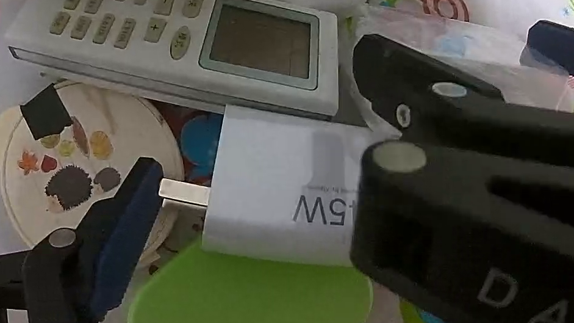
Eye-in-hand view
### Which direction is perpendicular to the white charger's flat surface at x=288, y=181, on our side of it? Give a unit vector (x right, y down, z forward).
[0.16, -0.37, -0.92]

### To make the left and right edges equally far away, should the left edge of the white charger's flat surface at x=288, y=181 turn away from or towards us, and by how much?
turn it 10 degrees away from us

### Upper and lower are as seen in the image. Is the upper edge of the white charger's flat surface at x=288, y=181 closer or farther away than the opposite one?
farther away

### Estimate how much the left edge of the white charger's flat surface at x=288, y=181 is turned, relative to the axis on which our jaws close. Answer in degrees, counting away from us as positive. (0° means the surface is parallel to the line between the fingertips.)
-6

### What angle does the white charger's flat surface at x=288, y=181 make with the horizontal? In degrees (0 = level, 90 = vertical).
18 degrees

